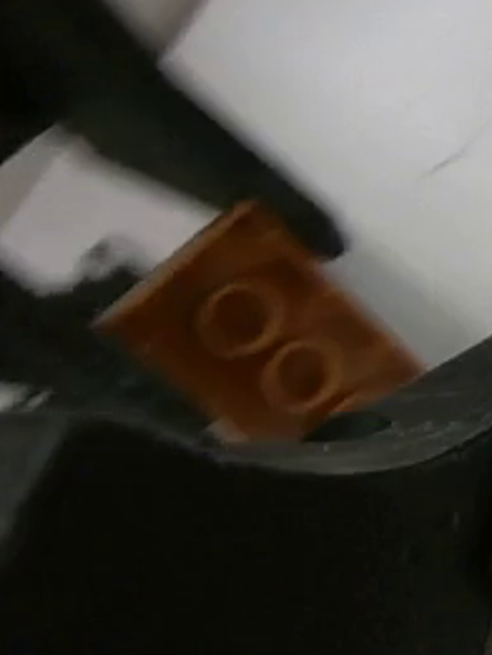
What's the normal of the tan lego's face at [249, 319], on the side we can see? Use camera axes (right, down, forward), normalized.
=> (0.26, 0.05, -0.96)
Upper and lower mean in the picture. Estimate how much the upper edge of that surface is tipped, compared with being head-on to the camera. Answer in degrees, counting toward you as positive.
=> 3
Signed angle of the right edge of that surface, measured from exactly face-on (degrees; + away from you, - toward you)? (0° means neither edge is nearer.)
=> 15
